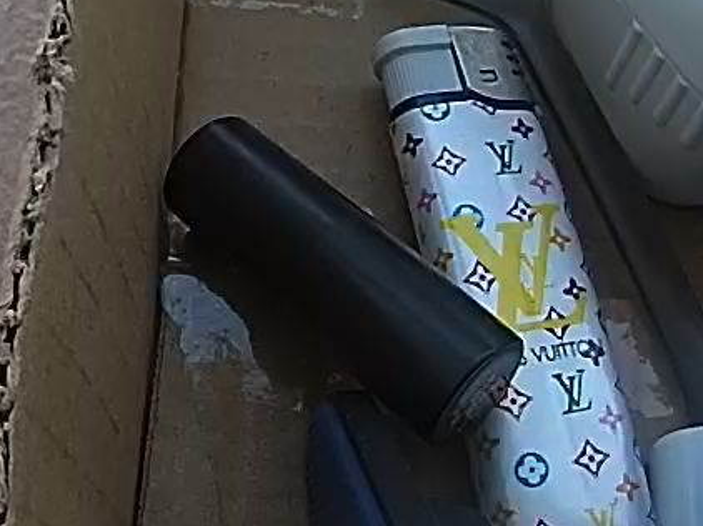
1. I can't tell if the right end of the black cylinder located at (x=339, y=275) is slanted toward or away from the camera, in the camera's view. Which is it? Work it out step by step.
Ends: right (x=489, y=412); left (x=187, y=138)
Axis, left to right (right, down, forward): x=0.68, y=0.60, z=-0.42
Result: Toward.
